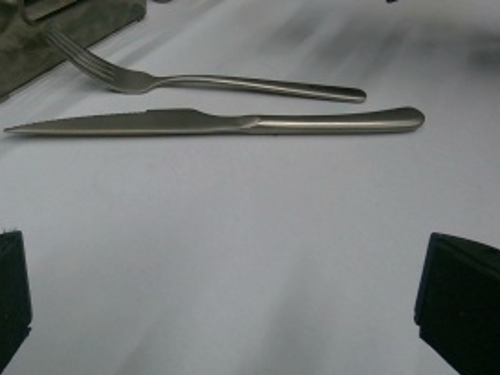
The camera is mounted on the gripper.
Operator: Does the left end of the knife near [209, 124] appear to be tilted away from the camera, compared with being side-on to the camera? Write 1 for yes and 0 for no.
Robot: 0
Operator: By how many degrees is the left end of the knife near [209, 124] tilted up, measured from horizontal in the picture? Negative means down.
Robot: 0
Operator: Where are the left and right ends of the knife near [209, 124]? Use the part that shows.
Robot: [5, 126] and [423, 123]
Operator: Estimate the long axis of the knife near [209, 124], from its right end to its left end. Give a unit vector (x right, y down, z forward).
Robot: (-0.95, 0.02, -0.30)
